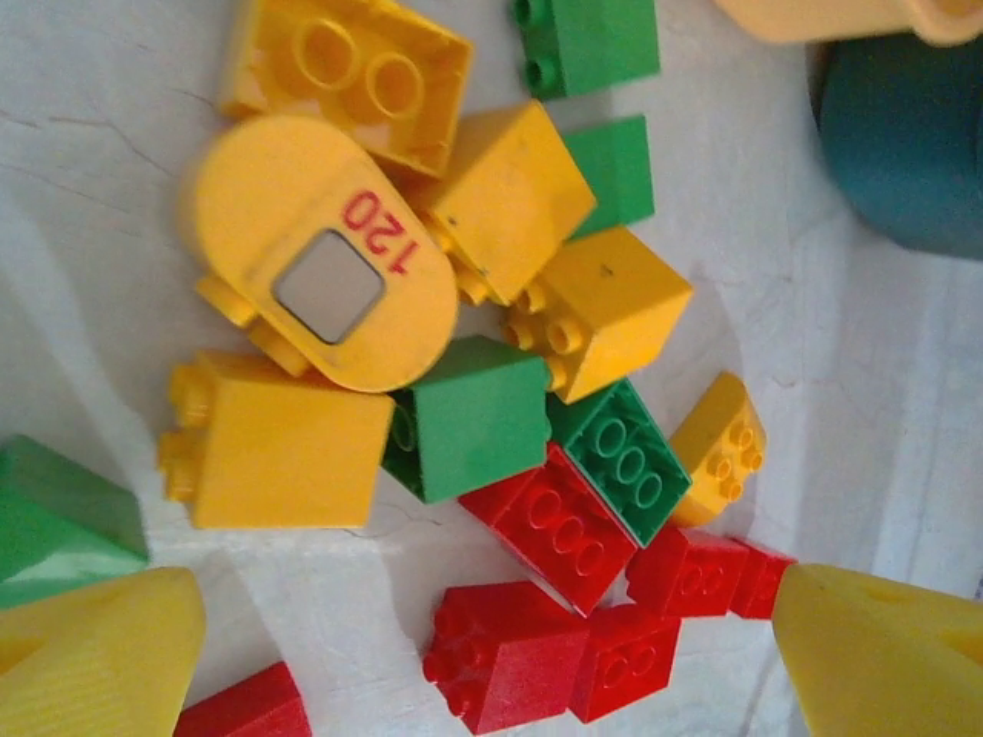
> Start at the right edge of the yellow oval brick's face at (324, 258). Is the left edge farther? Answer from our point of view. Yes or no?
No
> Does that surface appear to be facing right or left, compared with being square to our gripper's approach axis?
Right
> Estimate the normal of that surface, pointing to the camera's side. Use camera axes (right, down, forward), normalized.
x=0.55, y=0.23, z=-0.81
